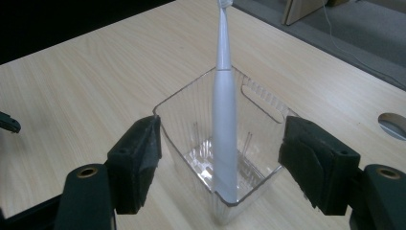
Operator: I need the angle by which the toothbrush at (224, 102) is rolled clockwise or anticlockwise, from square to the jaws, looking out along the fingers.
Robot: anticlockwise by 1°
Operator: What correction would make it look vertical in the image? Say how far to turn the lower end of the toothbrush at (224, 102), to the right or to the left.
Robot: 0°
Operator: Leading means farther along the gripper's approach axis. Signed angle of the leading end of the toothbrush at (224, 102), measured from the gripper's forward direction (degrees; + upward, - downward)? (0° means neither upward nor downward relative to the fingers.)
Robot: 73
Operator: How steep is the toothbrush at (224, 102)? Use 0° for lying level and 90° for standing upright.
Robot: 39°
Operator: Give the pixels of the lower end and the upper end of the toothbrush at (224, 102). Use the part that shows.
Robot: (224, 200) and (223, 0)
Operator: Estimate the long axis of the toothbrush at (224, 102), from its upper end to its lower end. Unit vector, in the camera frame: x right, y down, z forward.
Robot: x=0.01, y=1.00, z=0.02
